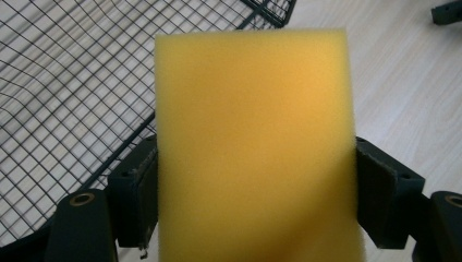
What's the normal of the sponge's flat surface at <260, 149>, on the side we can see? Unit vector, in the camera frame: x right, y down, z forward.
[0.02, -0.03, -1.00]
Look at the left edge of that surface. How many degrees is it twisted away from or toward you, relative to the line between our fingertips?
1° toward
